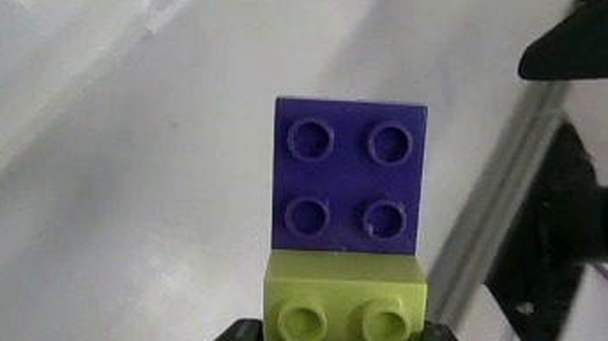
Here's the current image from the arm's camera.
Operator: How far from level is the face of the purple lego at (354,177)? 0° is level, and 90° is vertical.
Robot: 42 degrees.
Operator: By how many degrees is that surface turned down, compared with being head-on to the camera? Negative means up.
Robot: 8
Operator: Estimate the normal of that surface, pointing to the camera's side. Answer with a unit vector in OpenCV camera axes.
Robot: x=0.06, y=0.13, z=-0.99
